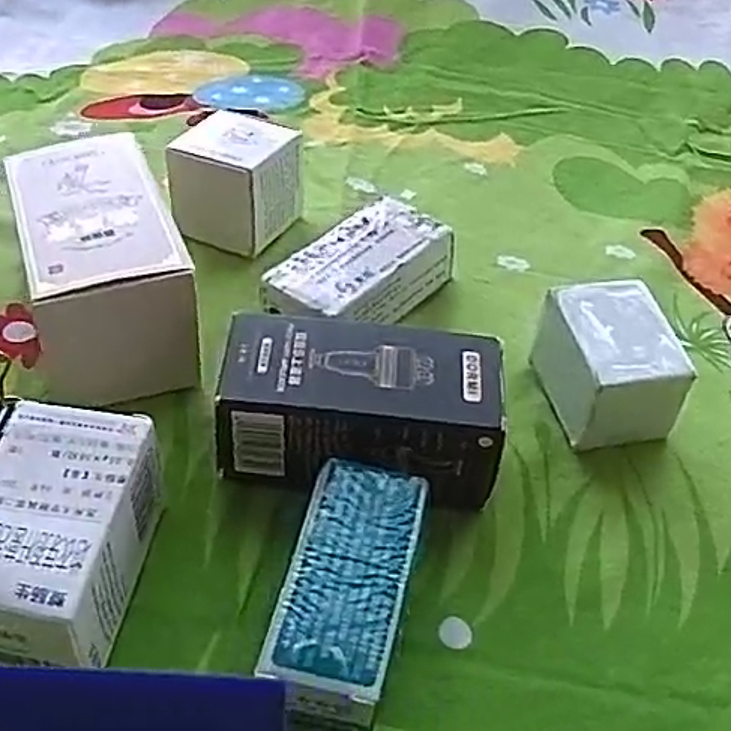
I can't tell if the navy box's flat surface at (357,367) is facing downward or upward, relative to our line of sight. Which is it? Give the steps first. Normal (right, down, forward): [0.06, -0.70, -0.71]
Result: Up.
